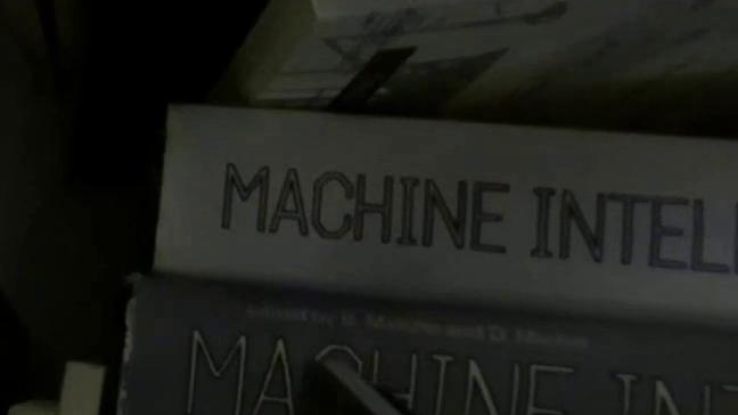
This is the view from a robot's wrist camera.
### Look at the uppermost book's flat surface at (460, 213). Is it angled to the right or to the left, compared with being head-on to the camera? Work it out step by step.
Normal (right, down, forward): x=0.33, y=-0.26, z=-0.91
Result: Right

